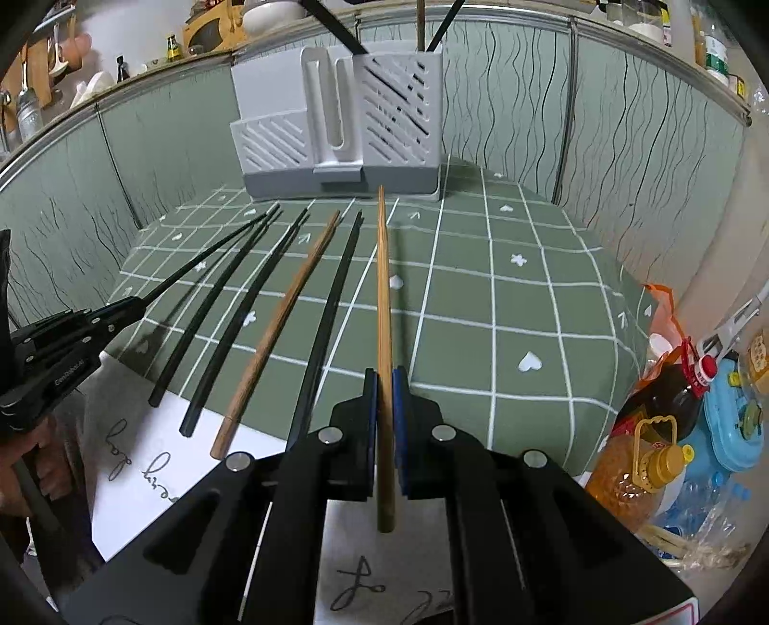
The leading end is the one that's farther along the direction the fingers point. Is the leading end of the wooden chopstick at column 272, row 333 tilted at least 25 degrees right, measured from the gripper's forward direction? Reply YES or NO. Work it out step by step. Ends: upper column 340, row 212; lower column 215, row 458
Axis, lower to upper (right, down, forward): [0.20, -0.75, 0.63]
Fingers: [-0.01, -0.27, 0.96]
Result: NO
